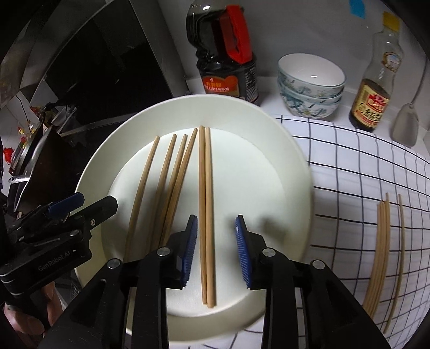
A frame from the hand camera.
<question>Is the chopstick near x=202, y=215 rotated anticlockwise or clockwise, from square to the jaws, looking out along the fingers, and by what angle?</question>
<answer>Anticlockwise by 3 degrees</answer>
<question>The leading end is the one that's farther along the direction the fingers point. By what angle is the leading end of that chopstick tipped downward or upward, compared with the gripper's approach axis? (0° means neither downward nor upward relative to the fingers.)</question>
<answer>Upward by 47 degrees</answer>
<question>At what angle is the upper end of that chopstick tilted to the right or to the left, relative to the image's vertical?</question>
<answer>To the left by 1 degree</answer>
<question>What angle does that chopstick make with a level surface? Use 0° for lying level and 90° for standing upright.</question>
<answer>0 degrees</answer>
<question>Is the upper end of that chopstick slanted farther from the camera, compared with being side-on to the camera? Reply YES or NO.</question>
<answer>YES</answer>
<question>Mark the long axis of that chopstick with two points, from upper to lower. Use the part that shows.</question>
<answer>x=202, y=125 and x=205, y=304</answer>
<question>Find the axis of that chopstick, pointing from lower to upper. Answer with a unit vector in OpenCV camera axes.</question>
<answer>x=-0.04, y=-0.86, z=0.51</answer>
